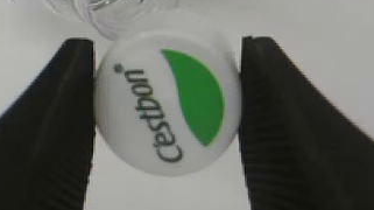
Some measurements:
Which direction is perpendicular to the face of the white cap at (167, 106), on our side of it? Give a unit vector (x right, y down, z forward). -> (-0.07, 0.48, -0.88)
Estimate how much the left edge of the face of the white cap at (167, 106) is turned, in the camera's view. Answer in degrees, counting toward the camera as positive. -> -6
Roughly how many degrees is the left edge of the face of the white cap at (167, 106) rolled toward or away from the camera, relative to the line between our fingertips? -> Away from the camera by 6°.
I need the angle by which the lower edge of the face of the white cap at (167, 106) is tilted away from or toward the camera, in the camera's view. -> Away from the camera by 29°.
